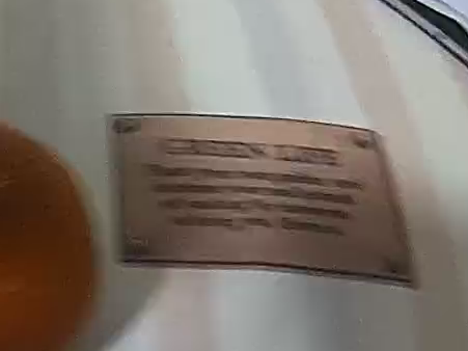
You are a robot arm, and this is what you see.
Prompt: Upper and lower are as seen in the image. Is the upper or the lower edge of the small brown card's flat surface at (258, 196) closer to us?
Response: lower

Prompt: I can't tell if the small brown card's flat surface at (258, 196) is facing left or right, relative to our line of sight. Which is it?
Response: right

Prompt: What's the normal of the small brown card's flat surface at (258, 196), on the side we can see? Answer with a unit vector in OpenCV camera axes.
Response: x=0.10, y=-0.60, z=-0.79

